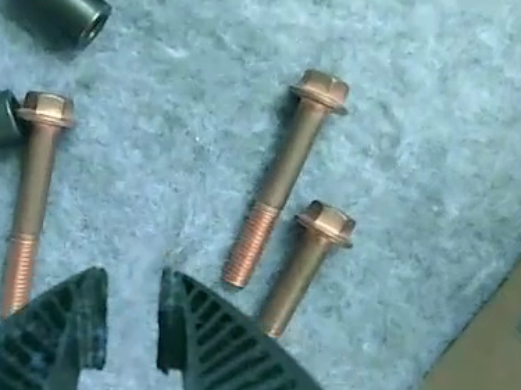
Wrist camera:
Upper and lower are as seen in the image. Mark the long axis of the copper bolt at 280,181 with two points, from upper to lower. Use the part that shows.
332,75 and 230,284
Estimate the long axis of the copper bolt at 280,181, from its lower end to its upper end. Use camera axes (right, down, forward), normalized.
x=0.43, y=-0.90, z=-0.10
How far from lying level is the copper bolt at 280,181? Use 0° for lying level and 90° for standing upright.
6 deg.
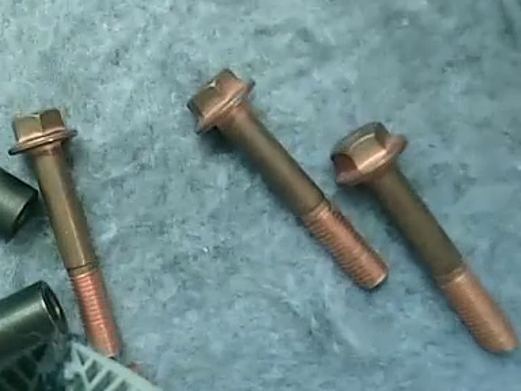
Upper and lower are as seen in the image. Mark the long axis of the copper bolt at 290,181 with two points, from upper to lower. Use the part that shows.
206,84 and 379,284
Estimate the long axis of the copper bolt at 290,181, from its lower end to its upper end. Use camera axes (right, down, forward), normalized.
x=-0.63, y=-0.74, z=-0.23
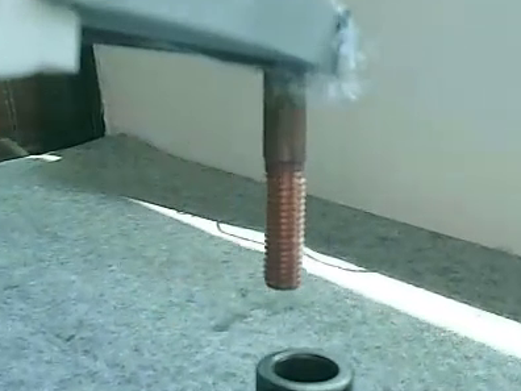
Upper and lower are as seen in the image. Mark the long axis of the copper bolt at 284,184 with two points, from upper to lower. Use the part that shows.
283,70 and 285,288
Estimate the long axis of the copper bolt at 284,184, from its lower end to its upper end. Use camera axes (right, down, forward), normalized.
x=-0.01, y=-0.98, z=-0.22
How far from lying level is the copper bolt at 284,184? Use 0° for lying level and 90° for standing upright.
82 deg.
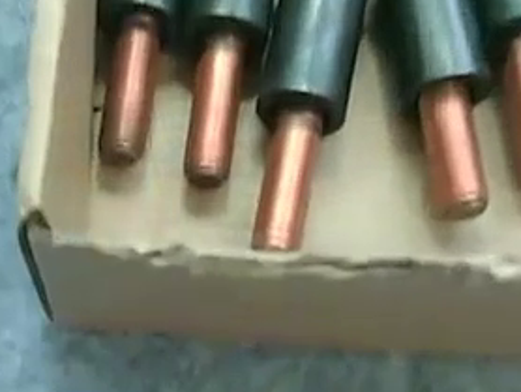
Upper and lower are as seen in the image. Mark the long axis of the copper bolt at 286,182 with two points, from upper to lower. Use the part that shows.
303,109 and 270,252
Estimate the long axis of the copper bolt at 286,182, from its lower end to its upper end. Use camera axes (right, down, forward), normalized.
x=0.20, y=-0.91, z=0.36
